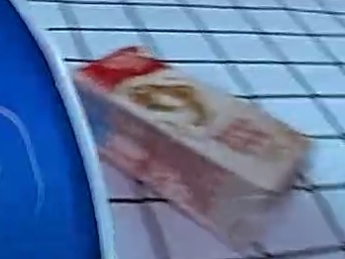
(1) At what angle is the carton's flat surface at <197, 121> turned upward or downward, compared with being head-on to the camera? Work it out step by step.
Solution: Normal (right, down, forward): [0.21, -0.80, -0.56]
Result: 56° up
